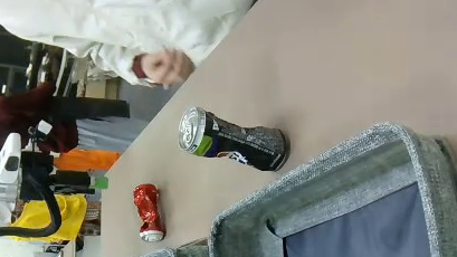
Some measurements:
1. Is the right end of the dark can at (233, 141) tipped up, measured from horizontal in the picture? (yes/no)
No
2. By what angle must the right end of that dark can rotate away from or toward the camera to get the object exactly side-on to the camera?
Turn it toward the camera by 27°
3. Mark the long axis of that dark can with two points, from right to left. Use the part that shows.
(288, 154) and (178, 129)
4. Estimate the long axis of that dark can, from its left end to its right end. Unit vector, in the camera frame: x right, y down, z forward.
[0.88, 0.20, 0.42]
